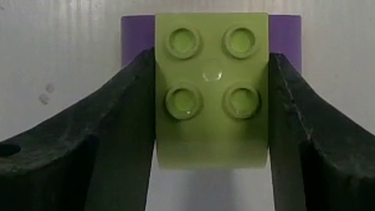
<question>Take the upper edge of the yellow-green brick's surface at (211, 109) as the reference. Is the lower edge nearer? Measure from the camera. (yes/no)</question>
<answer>No.</answer>
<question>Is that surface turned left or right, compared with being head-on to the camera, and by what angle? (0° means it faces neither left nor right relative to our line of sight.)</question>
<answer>0°.</answer>
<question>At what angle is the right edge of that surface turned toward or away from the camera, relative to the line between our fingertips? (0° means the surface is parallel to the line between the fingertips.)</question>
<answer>Away by 3°.</answer>
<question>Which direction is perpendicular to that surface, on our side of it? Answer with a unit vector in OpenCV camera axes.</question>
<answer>x=-0.05, y=0.13, z=-0.99</answer>
